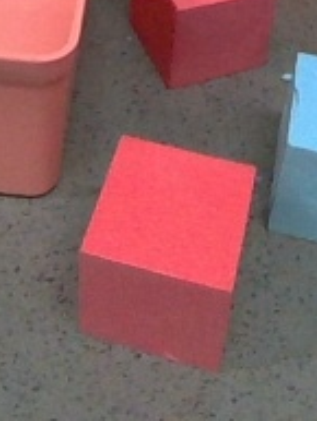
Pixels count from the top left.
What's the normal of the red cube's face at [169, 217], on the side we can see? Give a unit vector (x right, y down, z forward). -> x=0.06, y=-0.55, z=-0.83
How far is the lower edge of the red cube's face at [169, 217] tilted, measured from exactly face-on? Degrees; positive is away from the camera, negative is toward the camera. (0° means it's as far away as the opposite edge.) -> -33
